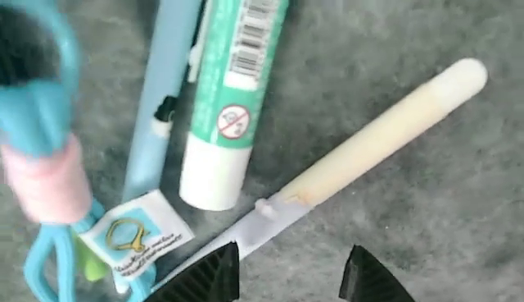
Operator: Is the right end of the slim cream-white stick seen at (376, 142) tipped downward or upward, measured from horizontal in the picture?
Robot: upward
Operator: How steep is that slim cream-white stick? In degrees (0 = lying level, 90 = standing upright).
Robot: 1°
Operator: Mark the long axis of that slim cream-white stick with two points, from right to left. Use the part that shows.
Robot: (483, 64) and (287, 207)
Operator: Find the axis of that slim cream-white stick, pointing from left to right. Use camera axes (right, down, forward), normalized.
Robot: [0.75, -0.61, -0.25]
